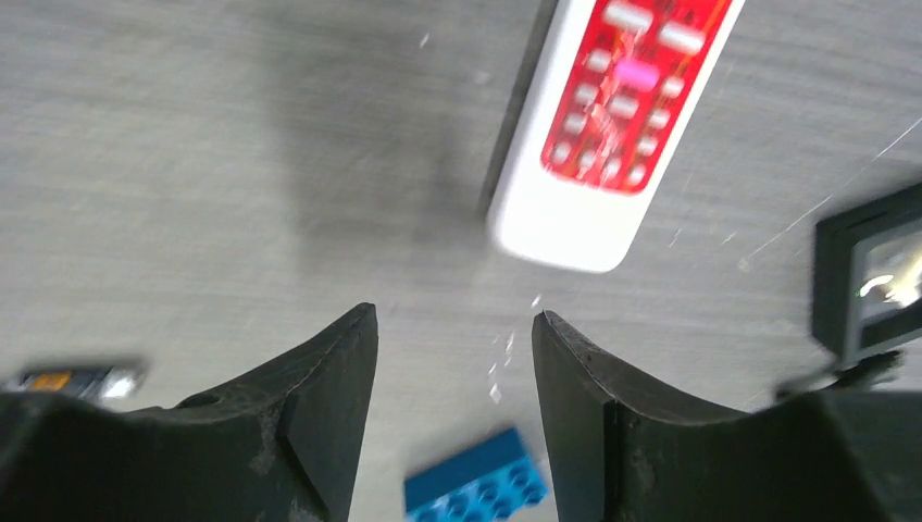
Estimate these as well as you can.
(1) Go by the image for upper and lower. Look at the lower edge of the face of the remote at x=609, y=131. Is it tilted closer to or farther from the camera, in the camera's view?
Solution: farther
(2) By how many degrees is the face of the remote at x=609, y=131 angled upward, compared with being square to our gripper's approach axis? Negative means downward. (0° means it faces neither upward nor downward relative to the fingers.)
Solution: 24
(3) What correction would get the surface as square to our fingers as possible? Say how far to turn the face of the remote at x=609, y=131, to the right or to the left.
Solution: turn it 8° left
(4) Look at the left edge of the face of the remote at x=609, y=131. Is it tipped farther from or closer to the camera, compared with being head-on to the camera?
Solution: closer
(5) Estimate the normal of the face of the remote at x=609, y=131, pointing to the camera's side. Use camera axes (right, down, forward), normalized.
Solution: [0.12, 0.45, -0.89]
